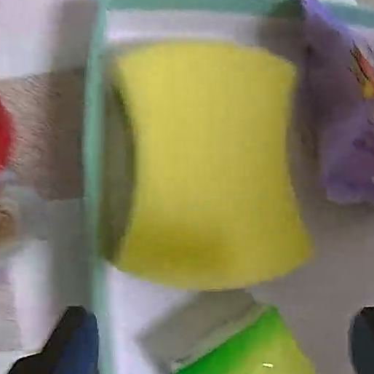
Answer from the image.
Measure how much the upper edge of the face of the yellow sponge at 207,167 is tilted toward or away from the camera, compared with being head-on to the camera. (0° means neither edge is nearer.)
12 degrees away.
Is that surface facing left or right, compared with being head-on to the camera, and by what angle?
11 degrees right.
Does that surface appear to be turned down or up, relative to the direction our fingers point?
Up.
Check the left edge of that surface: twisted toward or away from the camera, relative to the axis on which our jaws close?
Toward.
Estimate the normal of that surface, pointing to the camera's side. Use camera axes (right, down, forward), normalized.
[0.14, -0.17, -0.97]
